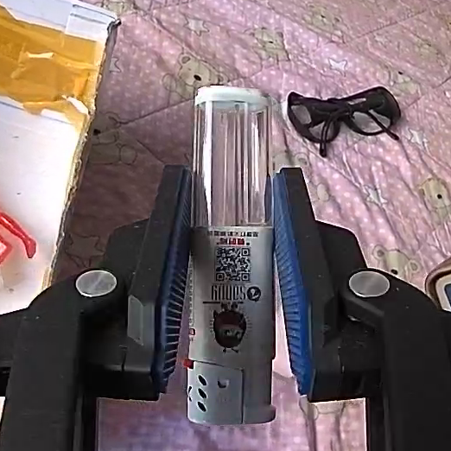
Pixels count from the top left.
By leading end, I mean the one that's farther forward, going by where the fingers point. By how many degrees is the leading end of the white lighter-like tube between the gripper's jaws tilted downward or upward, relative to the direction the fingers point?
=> up by 48 deg
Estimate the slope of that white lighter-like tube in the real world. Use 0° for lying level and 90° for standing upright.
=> 22 deg
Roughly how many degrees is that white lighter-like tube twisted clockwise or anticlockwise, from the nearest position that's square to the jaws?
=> 0 deg
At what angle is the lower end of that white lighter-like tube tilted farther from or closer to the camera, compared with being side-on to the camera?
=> closer by 4 deg
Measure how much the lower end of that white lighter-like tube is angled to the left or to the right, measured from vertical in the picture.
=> 0 deg
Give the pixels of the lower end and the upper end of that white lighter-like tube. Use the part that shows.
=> (233, 424) and (232, 86)
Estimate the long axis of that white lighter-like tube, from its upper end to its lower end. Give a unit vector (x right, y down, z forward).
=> x=0.00, y=0.99, z=-0.12
